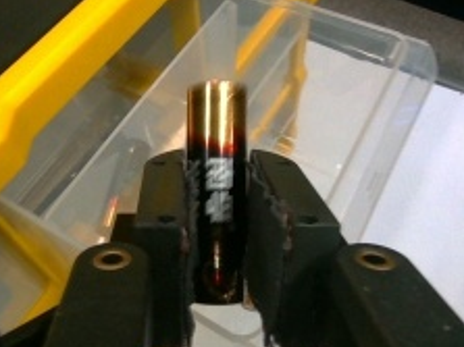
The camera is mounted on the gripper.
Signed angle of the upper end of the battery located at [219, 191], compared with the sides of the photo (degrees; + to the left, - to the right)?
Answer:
1
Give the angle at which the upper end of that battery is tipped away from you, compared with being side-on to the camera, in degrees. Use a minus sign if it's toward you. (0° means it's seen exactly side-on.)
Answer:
-5
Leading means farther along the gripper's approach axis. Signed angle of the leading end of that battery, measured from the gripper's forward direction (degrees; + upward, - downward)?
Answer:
75
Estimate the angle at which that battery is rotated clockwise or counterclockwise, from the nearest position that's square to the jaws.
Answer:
CCW by 1 degree
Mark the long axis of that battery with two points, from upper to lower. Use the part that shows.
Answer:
[217, 81] and [220, 302]
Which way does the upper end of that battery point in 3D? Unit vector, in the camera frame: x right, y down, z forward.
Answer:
[-0.02, -1.00, -0.04]
